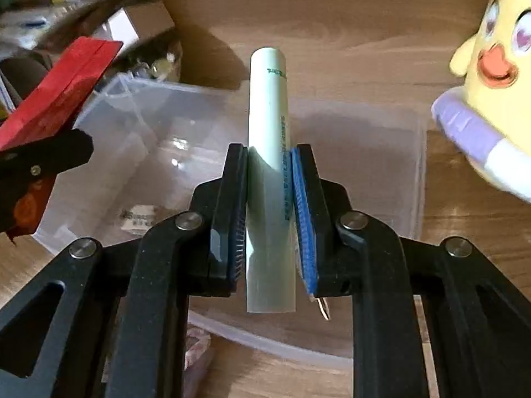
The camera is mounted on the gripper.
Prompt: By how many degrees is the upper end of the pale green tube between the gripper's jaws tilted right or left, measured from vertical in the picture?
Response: 1 deg left

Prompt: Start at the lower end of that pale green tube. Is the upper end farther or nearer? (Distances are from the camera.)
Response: farther

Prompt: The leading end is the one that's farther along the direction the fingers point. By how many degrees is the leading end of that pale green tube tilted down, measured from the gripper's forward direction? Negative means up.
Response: -42

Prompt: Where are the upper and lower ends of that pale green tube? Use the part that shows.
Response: (269, 47) and (271, 313)

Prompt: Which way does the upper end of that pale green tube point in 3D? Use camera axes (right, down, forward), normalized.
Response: x=0.00, y=-0.98, z=0.21

